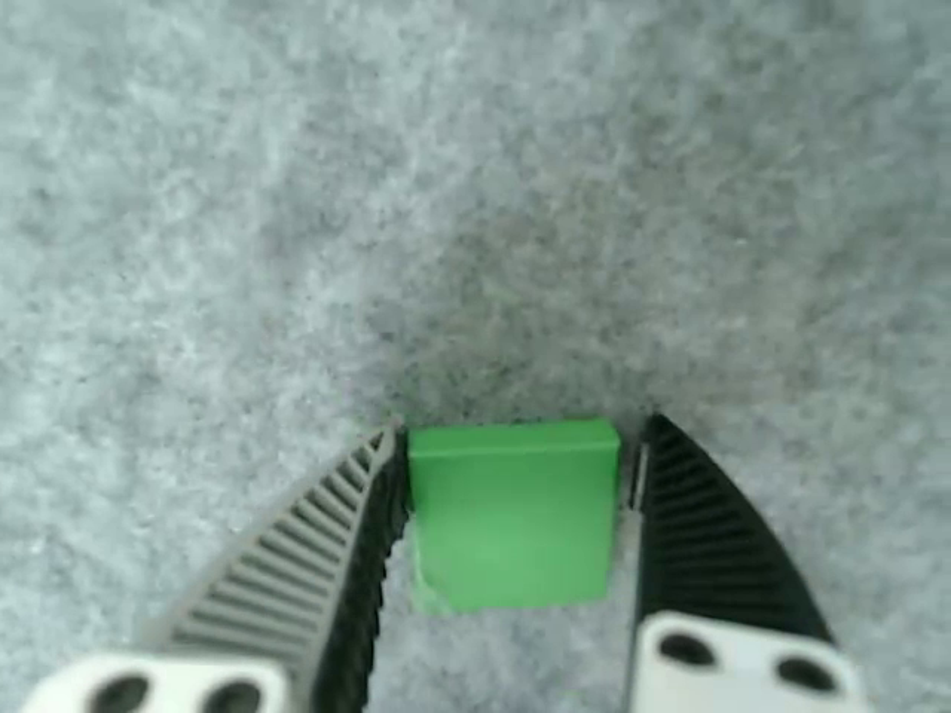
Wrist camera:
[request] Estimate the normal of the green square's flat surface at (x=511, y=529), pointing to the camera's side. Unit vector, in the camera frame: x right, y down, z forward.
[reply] [0.00, 0.48, -0.88]
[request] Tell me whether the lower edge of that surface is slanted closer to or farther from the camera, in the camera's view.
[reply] farther
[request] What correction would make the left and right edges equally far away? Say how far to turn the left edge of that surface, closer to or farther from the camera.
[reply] turn it farther from the camera by 4 degrees
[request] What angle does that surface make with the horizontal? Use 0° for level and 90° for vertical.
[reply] 3 degrees
